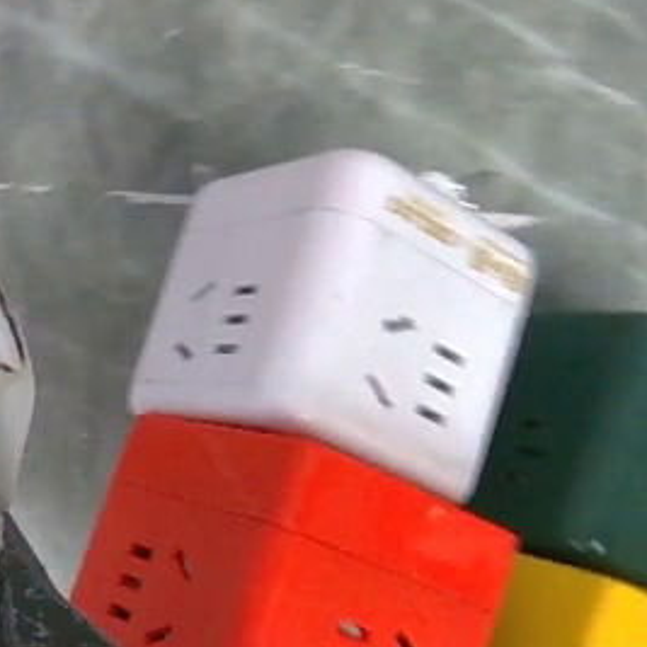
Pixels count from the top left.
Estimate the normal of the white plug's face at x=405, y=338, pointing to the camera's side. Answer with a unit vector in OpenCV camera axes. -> x=0.56, y=-0.08, z=-0.82
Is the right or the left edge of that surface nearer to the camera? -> Left
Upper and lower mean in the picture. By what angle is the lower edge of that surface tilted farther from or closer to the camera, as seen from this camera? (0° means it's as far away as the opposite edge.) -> 5 deg closer
